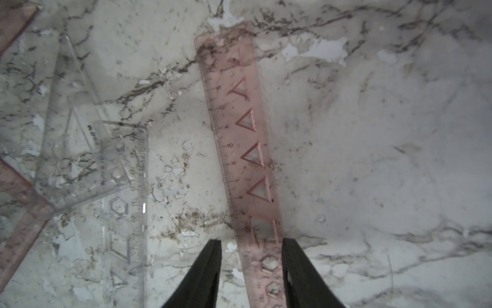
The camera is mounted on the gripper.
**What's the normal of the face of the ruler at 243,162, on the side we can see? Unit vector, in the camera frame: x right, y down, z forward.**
x=-0.07, y=0.19, z=-0.98

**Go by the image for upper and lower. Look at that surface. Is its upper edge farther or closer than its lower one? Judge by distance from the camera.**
Closer

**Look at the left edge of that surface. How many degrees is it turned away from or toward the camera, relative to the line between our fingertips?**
4° away

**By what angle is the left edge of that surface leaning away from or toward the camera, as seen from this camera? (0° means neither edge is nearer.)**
5° away

